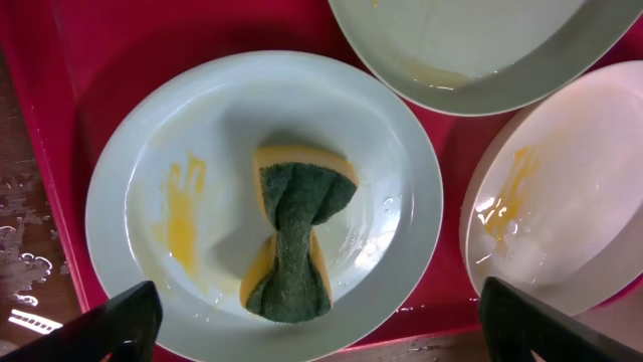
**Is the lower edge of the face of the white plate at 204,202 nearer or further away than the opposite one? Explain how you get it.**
Normal (right, down, forward): x=0.21, y=0.35, z=-0.91
Result: further away

